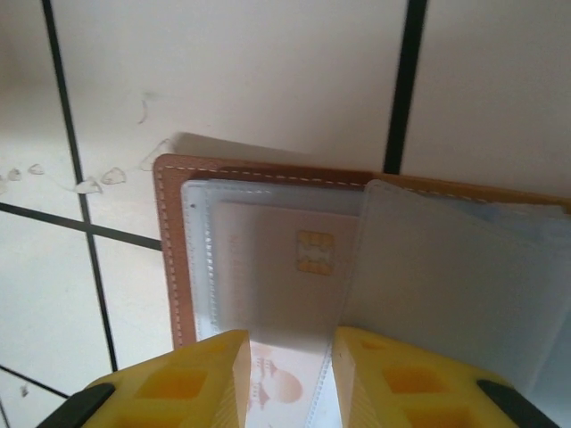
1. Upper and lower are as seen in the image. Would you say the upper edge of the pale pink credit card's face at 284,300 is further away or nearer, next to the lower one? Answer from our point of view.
nearer
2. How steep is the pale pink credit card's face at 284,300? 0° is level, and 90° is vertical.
3°
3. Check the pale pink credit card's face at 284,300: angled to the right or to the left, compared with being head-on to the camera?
to the left
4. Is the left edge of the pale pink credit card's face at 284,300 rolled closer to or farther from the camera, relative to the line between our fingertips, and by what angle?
17° farther from the camera
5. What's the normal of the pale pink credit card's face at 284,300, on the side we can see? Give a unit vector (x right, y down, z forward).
(-0.30, 0.34, -0.89)
